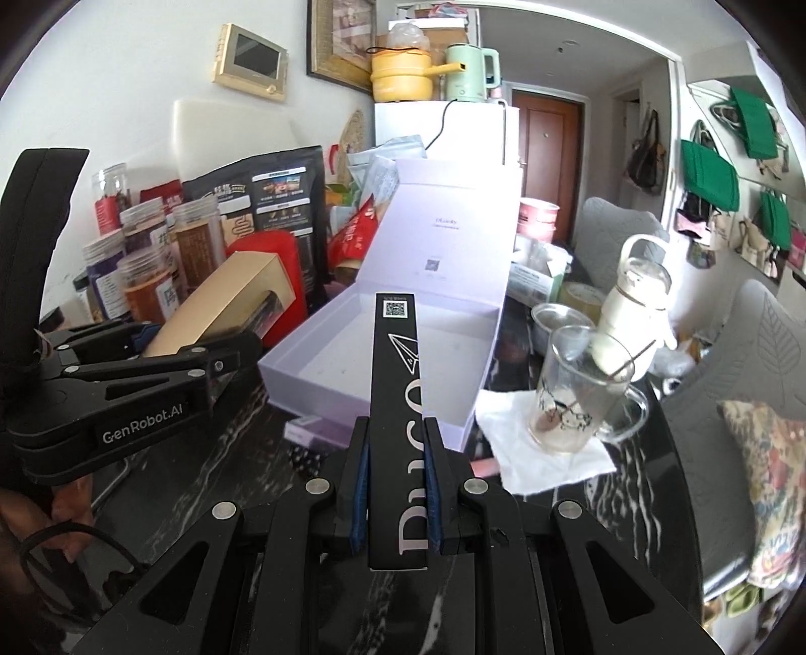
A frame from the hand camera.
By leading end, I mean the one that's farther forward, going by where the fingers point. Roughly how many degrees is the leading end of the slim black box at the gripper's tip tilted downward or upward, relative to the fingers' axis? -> 35 degrees up
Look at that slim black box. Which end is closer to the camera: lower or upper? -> Lower
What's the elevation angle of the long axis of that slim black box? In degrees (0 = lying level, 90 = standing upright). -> 15 degrees
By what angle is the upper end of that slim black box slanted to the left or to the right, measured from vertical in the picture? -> 1 degree left
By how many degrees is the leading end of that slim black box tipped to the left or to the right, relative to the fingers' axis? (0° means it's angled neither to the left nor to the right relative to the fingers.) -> 1 degree left
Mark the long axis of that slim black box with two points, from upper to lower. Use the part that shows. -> 393,293 and 397,570
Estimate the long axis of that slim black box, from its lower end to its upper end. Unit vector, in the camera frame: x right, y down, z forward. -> x=-0.03, y=-0.73, z=0.69
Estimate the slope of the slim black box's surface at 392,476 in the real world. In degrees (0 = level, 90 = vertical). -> 14 degrees
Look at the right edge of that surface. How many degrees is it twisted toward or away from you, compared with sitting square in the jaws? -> 1 degree away
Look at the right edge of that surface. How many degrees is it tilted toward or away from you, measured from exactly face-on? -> 1 degree away
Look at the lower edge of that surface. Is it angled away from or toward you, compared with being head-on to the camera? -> Toward
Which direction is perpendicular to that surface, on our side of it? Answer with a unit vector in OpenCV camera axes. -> x=0.04, y=-0.70, z=-0.71
